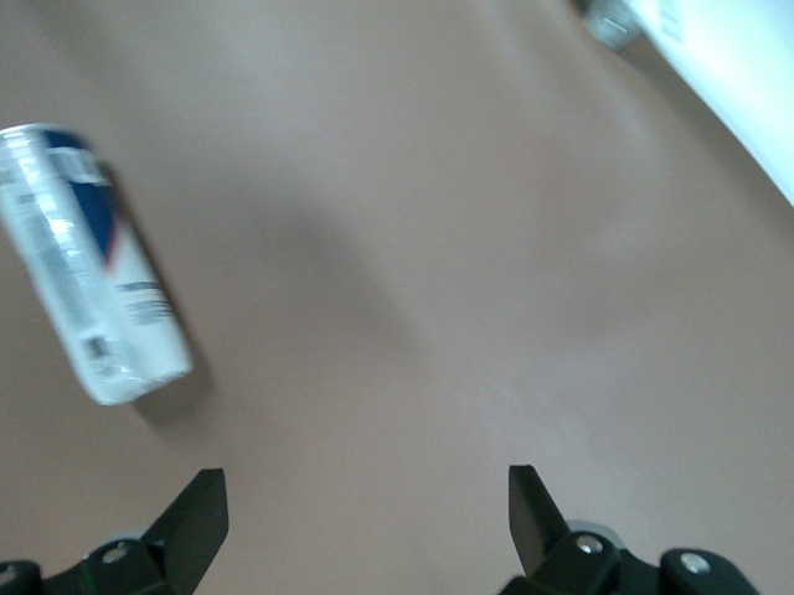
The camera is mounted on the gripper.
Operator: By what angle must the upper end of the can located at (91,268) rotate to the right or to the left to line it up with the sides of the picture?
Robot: turn it 24 deg to the right
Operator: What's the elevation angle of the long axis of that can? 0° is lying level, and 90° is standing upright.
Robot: 1 deg
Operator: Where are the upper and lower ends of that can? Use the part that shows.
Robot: (28,124) and (146,394)
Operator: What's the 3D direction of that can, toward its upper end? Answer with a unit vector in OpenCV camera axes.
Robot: [-0.43, -0.90, 0.05]
